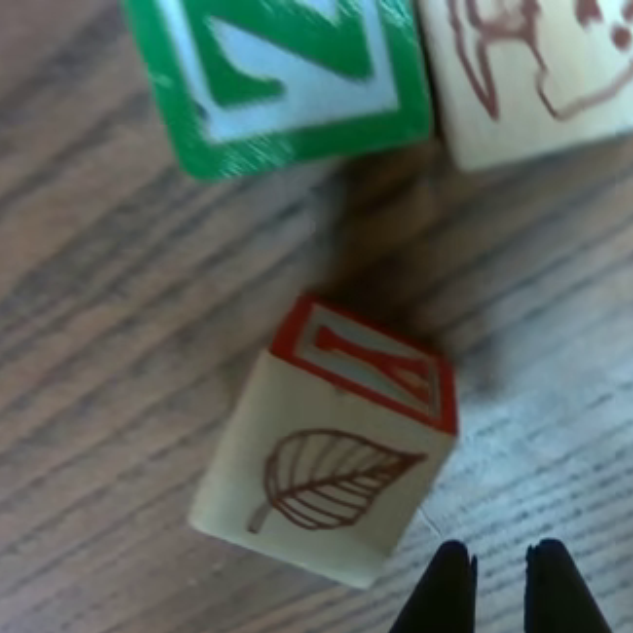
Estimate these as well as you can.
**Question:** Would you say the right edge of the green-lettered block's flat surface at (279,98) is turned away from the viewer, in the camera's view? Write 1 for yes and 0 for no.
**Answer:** 0

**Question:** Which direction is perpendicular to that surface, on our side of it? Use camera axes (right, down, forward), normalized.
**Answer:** (-0.16, 0.31, -0.94)

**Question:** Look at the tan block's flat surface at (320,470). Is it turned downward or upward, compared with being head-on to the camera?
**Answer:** Down

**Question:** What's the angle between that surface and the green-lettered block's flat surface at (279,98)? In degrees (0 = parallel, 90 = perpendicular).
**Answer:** 12 deg

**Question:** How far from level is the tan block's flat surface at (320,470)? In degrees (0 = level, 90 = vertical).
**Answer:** 12 deg

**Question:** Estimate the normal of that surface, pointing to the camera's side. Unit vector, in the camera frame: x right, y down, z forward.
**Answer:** (-0.10, 0.12, -0.99)

